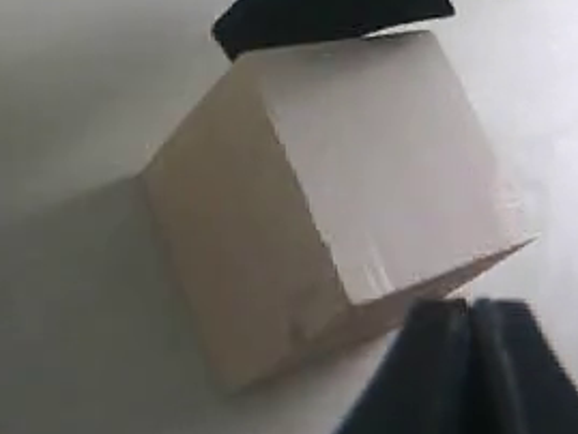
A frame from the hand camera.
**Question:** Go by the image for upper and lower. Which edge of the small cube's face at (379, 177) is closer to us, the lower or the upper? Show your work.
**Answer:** Normal (right, down, forward): x=0.48, y=-0.41, z=-0.78
Result: lower

